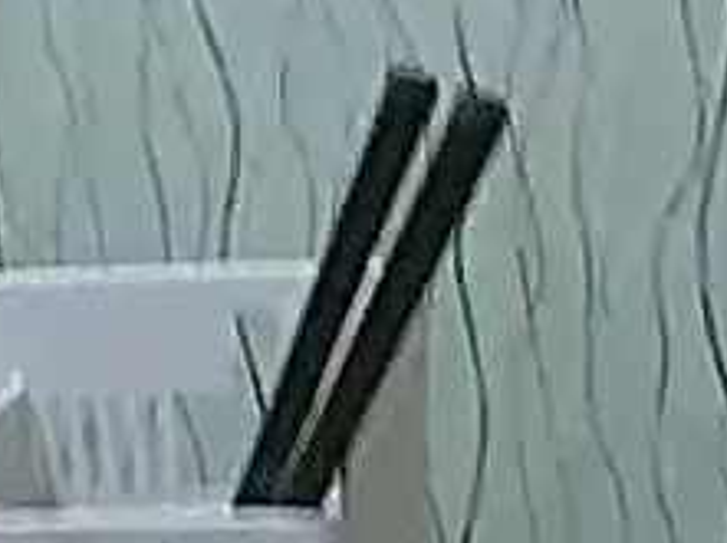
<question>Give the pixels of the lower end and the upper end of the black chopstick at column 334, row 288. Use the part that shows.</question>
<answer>column 251, row 506 and column 417, row 70</answer>
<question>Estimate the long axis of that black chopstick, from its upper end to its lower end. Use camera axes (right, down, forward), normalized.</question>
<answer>[-0.27, 0.69, 0.67]</answer>
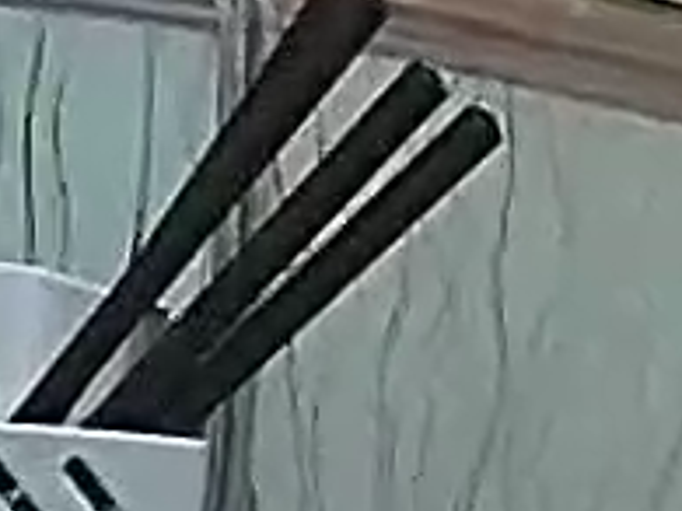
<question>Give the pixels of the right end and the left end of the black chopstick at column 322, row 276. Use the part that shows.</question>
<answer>column 492, row 114 and column 149, row 440</answer>
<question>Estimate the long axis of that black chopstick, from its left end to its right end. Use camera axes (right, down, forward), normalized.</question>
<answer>[0.71, -0.67, -0.21]</answer>
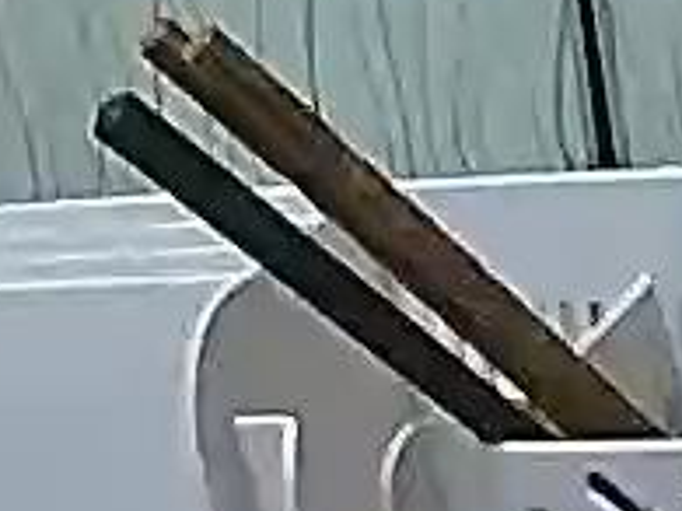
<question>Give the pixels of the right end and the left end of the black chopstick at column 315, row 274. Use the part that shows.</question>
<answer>column 526, row 445 and column 103, row 105</answer>
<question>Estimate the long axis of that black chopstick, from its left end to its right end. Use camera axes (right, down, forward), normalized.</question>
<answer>[0.72, 0.59, 0.36]</answer>
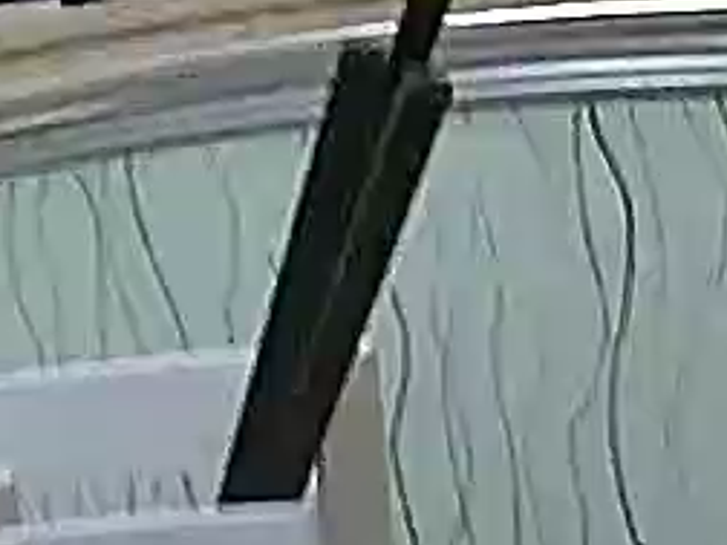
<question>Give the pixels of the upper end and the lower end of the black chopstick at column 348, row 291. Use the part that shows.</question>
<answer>column 438, row 71 and column 258, row 515</answer>
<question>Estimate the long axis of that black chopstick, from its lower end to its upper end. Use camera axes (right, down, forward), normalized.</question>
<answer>[0.31, -0.78, -0.55]</answer>
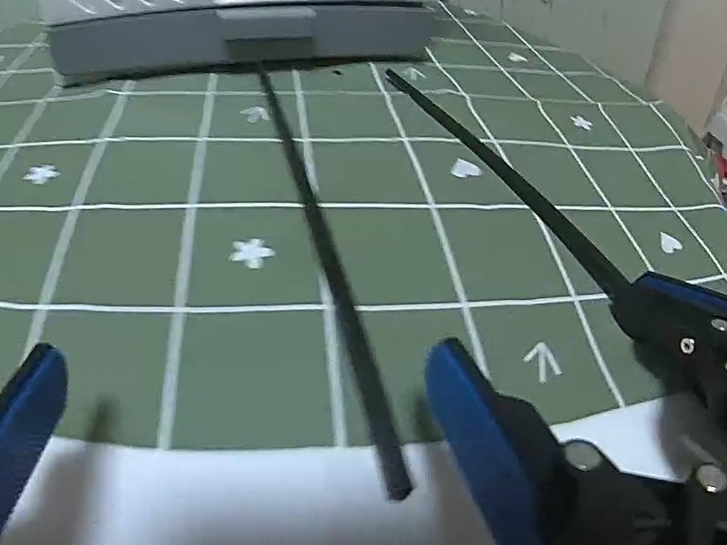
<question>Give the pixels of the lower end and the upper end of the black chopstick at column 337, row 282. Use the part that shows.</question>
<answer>column 404, row 499 and column 260, row 66</answer>
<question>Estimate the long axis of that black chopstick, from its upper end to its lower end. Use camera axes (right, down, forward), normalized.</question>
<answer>[0.29, 0.73, -0.62]</answer>
